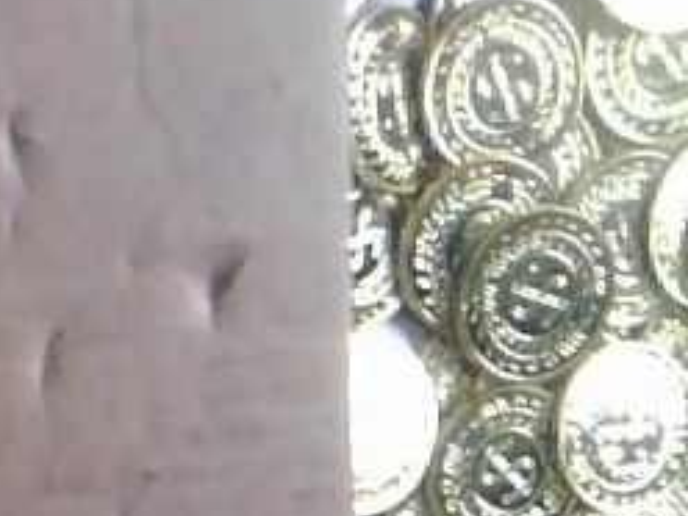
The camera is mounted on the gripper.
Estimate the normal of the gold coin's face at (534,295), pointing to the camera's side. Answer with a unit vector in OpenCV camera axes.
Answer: x=0.59, y=0.04, z=-0.81
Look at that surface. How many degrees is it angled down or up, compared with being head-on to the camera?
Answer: down by 5 degrees
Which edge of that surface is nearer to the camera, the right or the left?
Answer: the left edge
